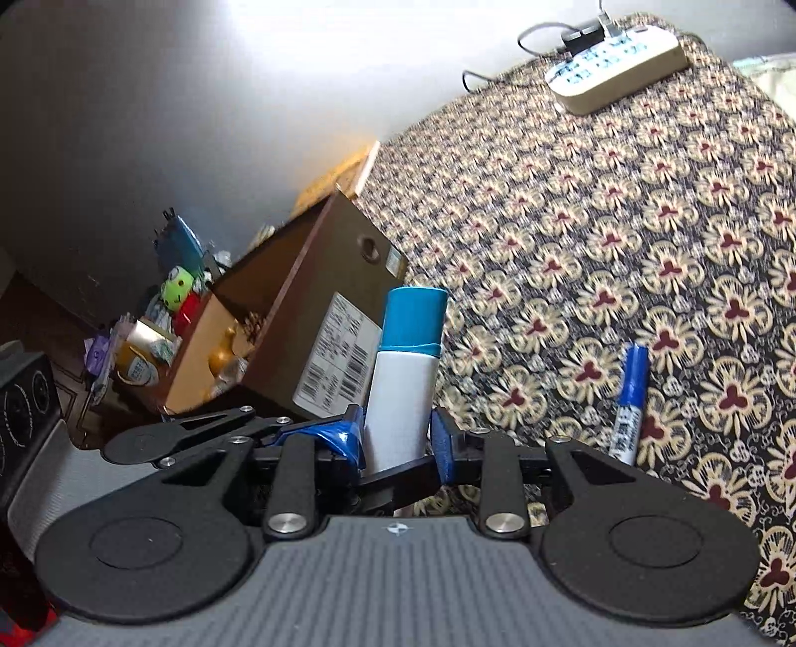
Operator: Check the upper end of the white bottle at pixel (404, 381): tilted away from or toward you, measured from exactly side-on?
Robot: Away.
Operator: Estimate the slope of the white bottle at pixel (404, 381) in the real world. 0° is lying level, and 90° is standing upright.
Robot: 12°.
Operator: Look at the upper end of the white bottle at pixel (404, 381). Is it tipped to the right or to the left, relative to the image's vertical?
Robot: Right.
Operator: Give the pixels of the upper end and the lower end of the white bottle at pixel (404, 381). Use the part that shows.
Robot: (419, 285) and (389, 477)
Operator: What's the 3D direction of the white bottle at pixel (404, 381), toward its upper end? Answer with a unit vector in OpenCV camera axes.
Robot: x=0.15, y=-0.94, z=0.29
